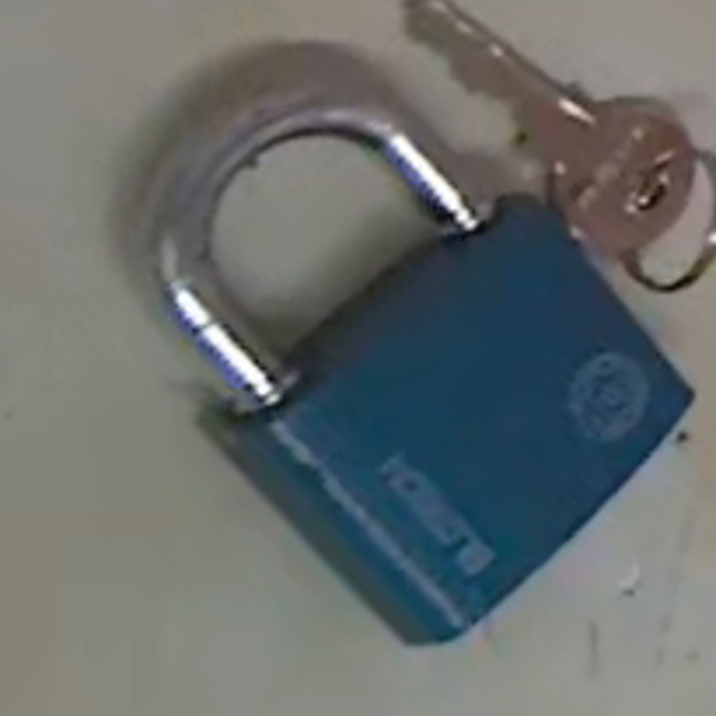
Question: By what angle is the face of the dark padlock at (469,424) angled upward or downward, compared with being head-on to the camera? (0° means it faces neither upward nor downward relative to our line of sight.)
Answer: upward by 1 deg

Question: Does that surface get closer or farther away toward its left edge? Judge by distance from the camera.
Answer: closer

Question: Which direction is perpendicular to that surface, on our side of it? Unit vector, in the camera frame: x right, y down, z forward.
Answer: (0.52, -0.03, -0.85)

